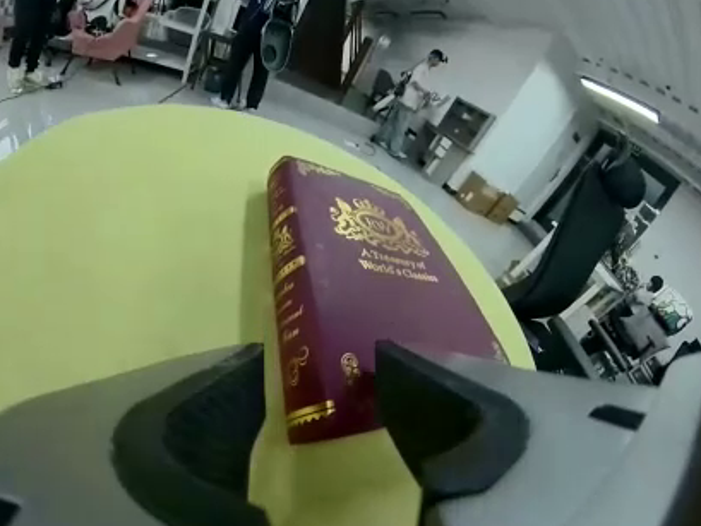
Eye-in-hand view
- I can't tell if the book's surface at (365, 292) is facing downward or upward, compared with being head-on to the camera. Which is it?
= upward
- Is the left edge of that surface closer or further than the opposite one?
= closer
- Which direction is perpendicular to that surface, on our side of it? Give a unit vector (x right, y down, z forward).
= [0.50, -0.62, -0.61]
